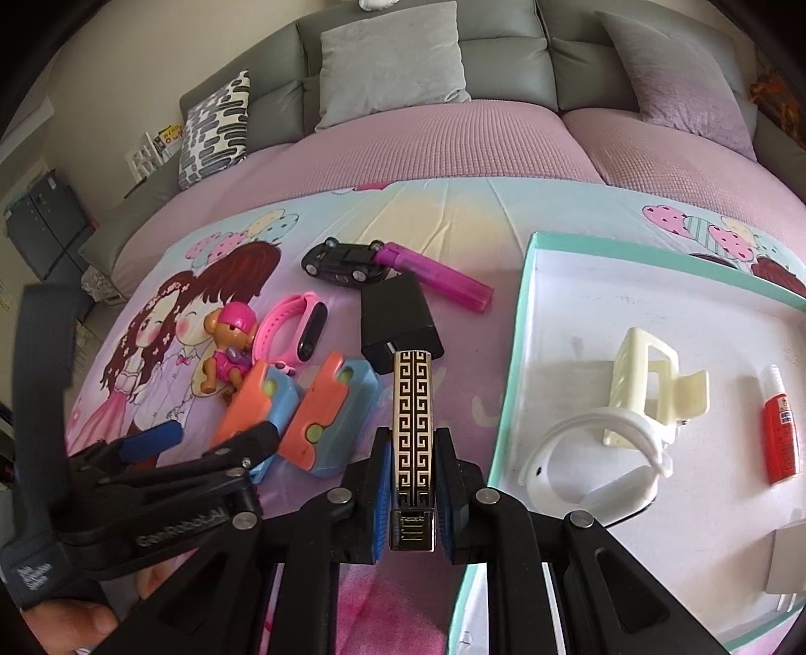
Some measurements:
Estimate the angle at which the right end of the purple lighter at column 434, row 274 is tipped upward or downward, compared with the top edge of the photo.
28° down

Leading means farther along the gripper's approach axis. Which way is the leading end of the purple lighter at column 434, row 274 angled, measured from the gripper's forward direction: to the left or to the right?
Left

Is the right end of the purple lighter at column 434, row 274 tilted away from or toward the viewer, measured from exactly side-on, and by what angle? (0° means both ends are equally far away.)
14° toward

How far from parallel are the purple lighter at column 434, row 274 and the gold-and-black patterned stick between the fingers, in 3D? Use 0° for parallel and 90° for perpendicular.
57°

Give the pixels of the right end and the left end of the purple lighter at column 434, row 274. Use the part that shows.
column 488, row 305 and column 379, row 246

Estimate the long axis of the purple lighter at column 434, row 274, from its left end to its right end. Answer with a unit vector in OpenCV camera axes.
x=0.84, y=0.50, z=-0.23

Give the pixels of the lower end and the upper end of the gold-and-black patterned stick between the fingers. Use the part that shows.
column 412, row 550 and column 411, row 350

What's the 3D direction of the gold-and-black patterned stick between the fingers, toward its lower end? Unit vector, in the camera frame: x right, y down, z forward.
x=0.00, y=0.88, z=-0.47

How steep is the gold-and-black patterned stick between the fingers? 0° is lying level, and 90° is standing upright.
10°

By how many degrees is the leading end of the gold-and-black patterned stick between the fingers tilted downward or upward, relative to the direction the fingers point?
52° up

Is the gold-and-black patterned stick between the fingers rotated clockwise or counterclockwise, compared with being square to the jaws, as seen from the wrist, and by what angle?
0°

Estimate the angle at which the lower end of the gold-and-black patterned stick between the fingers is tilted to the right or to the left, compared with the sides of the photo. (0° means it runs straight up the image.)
0°

